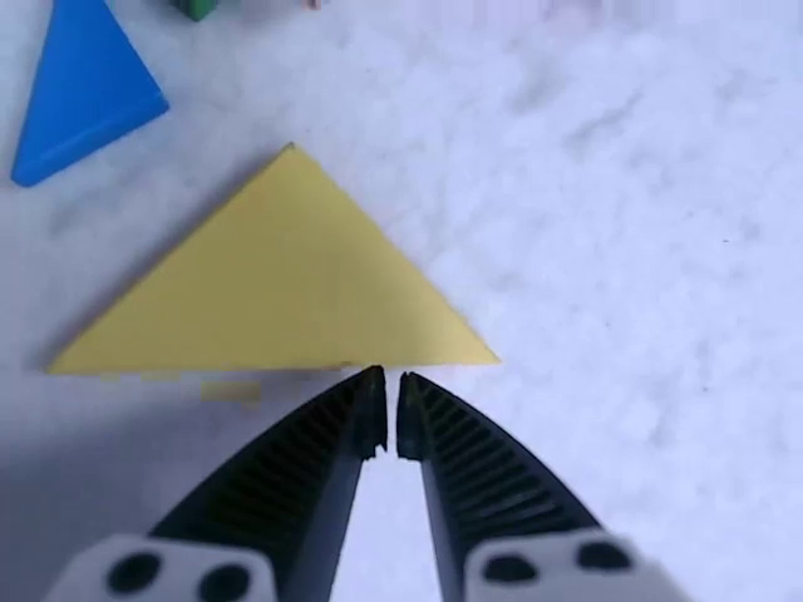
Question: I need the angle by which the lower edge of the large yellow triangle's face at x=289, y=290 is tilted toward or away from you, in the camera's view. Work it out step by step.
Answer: Normal (right, down, forward): [0.22, -0.01, -0.97]
Result: Toward by 1°.

